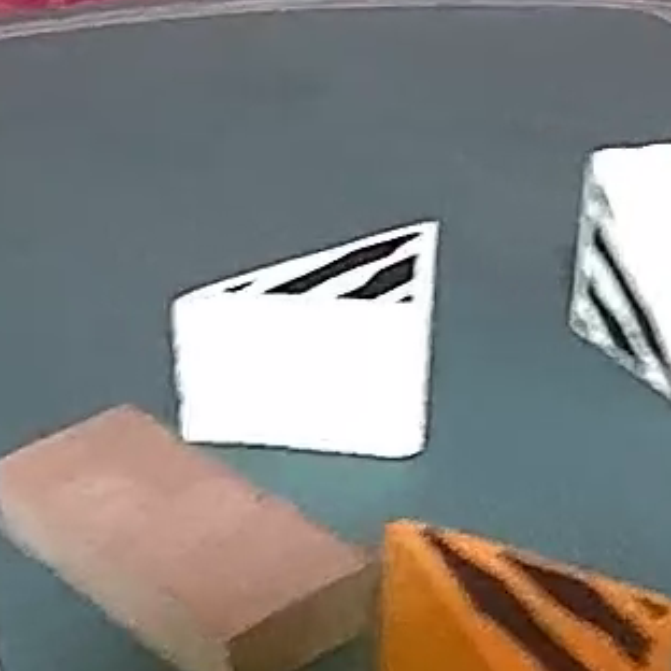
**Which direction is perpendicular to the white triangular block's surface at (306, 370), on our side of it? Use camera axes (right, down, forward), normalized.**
x=-0.06, y=0.44, z=-0.90

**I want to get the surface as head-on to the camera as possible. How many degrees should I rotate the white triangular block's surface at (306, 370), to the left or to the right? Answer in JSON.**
{"turn": "right", "degrees": 5}

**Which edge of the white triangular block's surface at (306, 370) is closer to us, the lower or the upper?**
The upper edge.

